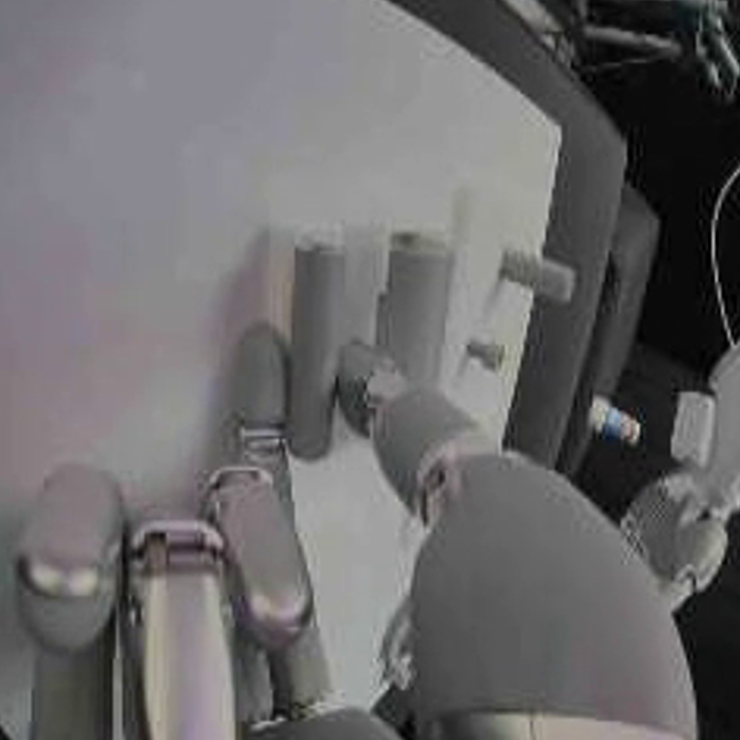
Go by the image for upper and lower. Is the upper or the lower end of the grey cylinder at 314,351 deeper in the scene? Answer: lower
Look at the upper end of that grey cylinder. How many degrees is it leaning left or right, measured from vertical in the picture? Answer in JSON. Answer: {"direction": "right", "degrees": 4}
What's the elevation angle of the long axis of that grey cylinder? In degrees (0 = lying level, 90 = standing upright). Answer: 2°
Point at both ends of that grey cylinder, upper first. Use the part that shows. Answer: 322,241 and 306,459
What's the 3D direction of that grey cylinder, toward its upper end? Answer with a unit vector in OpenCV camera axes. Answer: [0.14, -0.92, -0.36]
